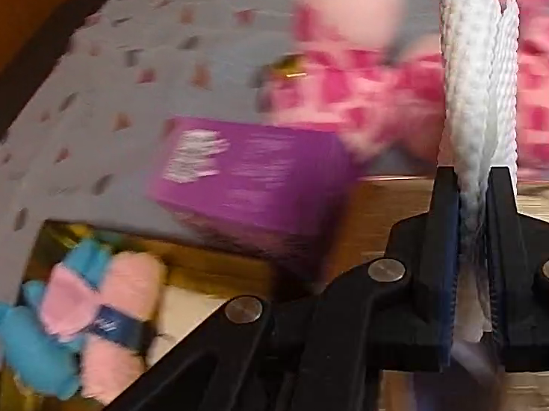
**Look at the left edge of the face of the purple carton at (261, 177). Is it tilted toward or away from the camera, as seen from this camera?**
away

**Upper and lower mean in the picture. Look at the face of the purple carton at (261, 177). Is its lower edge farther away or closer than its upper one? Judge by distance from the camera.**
closer

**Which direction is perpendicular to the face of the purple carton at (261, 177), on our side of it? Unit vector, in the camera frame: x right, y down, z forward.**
x=-0.45, y=-0.39, z=-0.80

